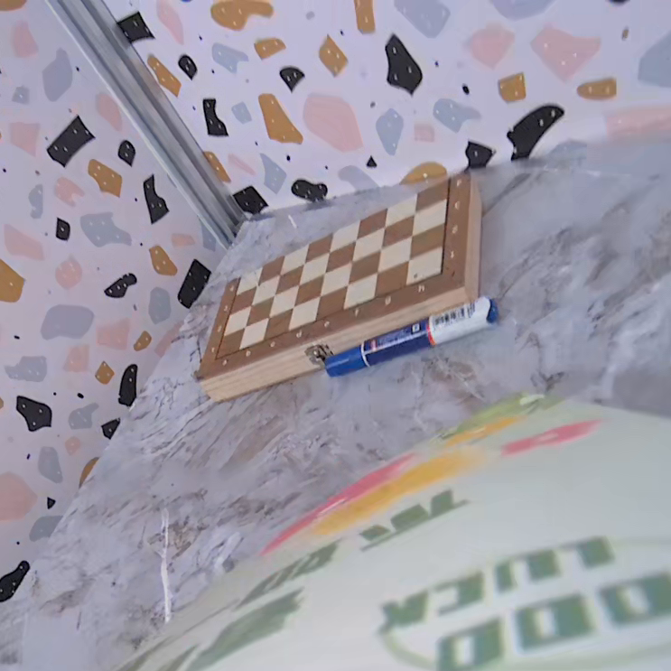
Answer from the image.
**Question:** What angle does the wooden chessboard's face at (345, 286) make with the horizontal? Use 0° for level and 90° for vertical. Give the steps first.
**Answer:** Normal (right, down, forward): [-0.48, -0.67, -0.56]
Up: [-0.49, -0.68, -0.55]
Result: 1°

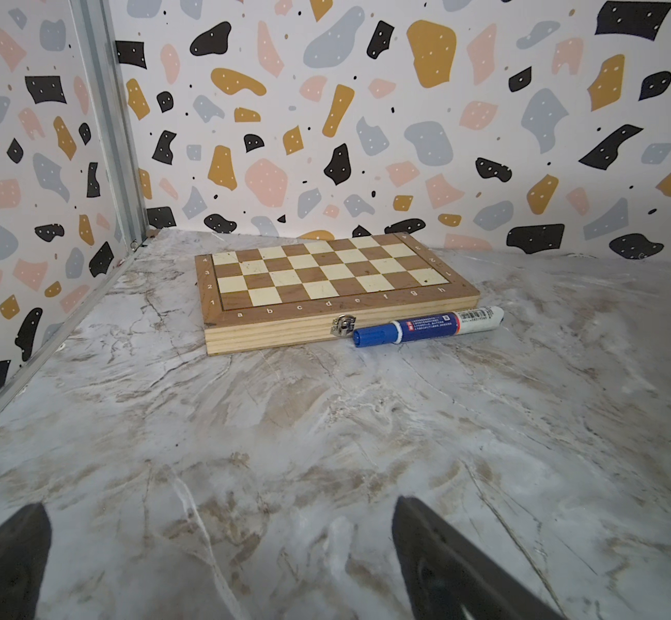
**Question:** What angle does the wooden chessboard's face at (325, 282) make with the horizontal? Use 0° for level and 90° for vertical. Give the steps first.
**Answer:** Normal (right, down, forward): [0.14, -0.81, -0.57]
Up: [0.13, -0.81, -0.57]
Result: 1°

